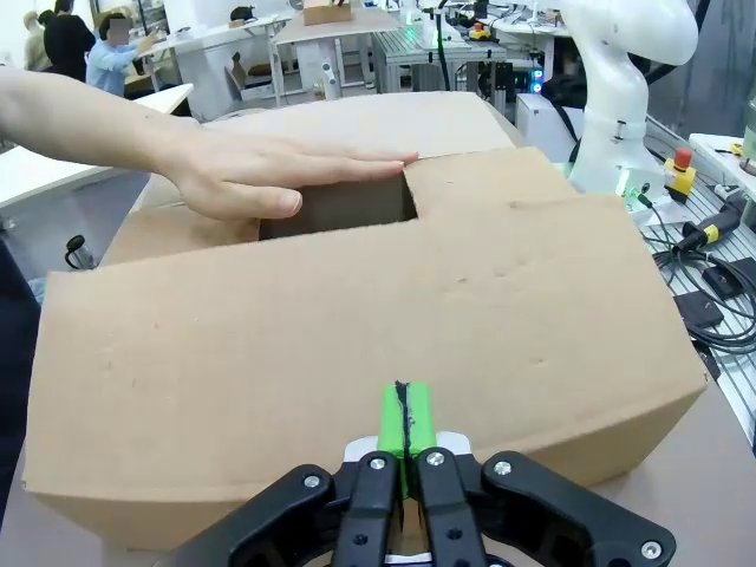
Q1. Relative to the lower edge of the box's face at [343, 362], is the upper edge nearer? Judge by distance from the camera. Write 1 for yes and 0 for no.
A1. 0

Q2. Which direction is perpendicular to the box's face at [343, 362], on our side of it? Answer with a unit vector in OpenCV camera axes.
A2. x=-0.05, y=-0.60, z=-0.80

